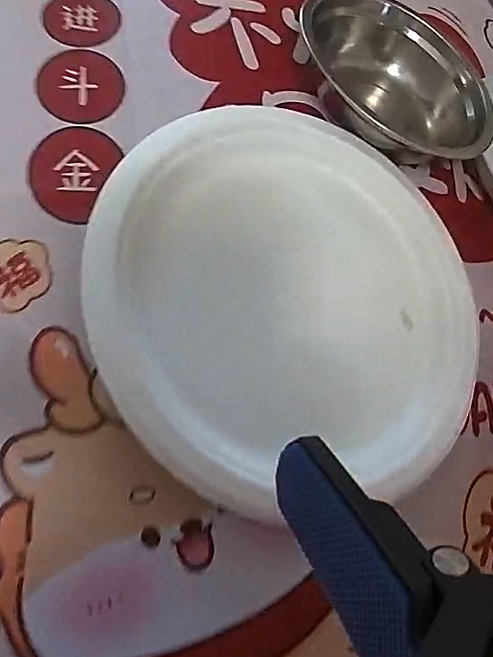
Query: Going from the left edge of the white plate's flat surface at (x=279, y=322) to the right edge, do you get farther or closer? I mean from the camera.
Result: farther
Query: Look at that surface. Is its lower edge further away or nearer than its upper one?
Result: nearer
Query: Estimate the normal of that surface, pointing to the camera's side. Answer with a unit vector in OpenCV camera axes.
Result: x=0.33, y=-0.32, z=-0.89
